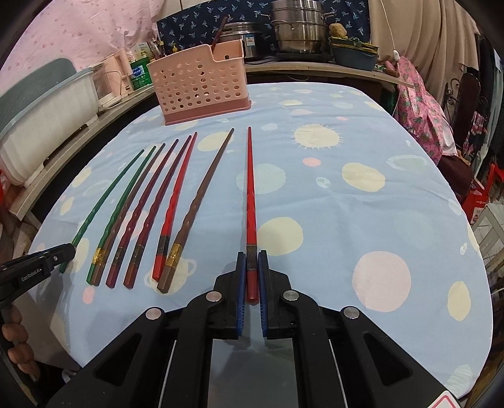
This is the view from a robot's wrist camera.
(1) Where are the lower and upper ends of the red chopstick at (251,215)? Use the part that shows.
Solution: (253,304) and (249,126)
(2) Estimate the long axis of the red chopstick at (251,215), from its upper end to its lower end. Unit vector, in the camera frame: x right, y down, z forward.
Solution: x=0.02, y=0.68, z=-0.73
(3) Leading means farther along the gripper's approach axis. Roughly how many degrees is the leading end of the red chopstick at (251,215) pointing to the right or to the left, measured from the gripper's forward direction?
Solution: To the left by 1 degree
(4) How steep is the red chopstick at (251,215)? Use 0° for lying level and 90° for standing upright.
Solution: 3 degrees
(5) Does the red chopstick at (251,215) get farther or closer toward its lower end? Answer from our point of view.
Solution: Closer
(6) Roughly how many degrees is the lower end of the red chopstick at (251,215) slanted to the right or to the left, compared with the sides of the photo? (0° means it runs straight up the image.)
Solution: To the right by 1 degree
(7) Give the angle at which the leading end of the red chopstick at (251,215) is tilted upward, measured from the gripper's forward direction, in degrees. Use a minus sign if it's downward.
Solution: 30
